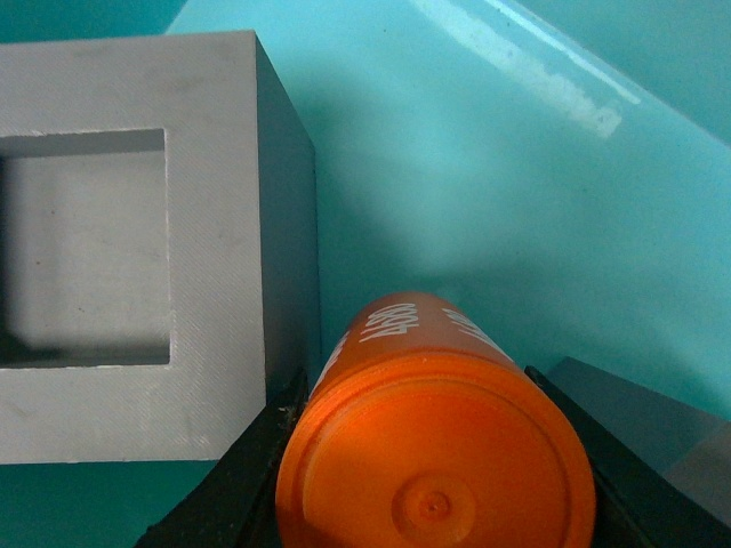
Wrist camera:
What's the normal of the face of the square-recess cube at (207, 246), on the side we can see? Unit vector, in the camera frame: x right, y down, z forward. x=-0.04, y=-0.04, z=-1.00
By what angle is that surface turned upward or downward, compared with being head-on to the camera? Up by 6°.
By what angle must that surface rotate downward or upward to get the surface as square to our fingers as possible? Turn it down by 32°.
